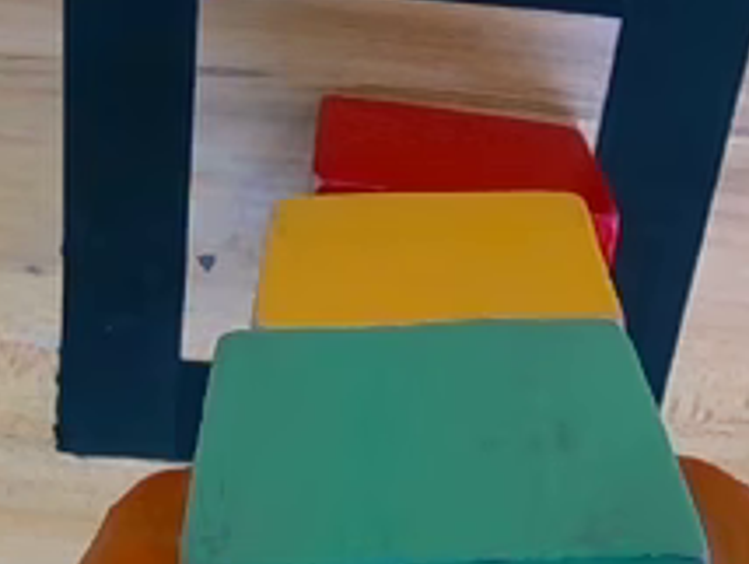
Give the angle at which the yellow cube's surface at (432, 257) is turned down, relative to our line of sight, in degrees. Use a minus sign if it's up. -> -65
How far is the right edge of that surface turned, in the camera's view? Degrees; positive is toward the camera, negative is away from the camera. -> 3
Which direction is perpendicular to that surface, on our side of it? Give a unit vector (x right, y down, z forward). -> x=-0.04, y=-0.90, z=-0.43
